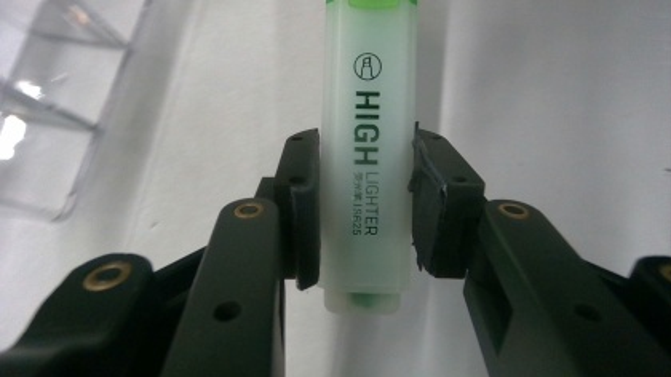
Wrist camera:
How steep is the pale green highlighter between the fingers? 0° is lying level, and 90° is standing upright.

12 deg

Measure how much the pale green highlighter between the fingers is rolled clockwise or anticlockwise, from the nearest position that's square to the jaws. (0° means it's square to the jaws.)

0 deg

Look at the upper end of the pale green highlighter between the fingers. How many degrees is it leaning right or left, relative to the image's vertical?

0 deg

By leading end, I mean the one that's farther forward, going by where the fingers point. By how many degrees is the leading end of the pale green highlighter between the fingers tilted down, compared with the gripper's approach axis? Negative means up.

-73

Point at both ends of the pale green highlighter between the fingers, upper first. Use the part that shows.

column 365, row 0 and column 366, row 313

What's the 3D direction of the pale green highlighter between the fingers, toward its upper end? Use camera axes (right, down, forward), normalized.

x=0.00, y=-1.00, z=0.01

